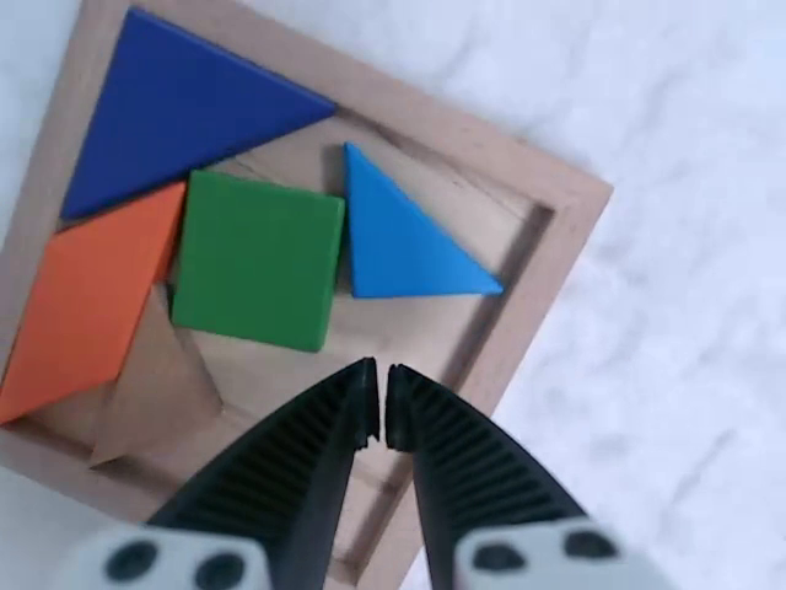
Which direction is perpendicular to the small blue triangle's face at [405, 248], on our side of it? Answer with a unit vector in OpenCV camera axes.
[-0.02, 0.10, -0.99]
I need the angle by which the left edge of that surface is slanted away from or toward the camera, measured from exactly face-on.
0 deg.
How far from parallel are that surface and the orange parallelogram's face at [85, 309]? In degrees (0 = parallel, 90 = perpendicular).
7 deg.
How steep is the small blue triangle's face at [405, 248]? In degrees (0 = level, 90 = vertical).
5 deg.
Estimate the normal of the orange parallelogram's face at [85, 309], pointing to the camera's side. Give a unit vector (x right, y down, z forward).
[-0.08, 0.19, -0.98]
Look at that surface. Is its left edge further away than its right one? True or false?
True.
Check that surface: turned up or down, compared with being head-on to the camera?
Down.
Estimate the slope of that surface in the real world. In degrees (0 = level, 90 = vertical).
3 deg.
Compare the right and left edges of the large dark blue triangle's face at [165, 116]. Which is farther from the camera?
The left edge.
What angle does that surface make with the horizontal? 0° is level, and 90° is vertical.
8 deg.
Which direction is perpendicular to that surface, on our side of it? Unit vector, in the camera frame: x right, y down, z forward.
[-0.16, 0.19, -0.97]
